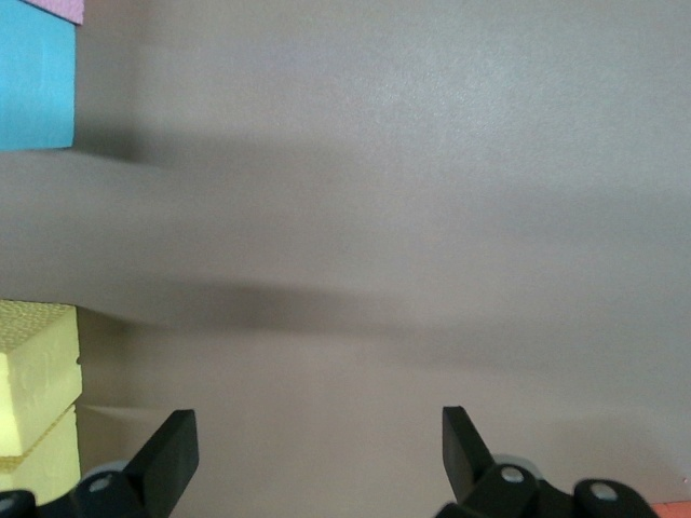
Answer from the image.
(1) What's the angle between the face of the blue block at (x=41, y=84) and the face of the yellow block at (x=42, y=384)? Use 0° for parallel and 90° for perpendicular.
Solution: 7 deg
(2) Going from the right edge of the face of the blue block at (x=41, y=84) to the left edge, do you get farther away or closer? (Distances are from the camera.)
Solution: Closer
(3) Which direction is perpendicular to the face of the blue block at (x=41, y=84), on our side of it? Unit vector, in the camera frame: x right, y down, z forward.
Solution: x=0.97, y=0.19, z=0.12
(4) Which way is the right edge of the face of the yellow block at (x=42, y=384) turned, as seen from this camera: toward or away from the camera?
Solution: Away
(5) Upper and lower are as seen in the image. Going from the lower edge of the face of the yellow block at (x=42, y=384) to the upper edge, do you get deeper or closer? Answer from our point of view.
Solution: Closer
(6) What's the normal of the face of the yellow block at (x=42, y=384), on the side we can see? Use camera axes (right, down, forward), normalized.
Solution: x=0.99, y=0.08, z=0.09
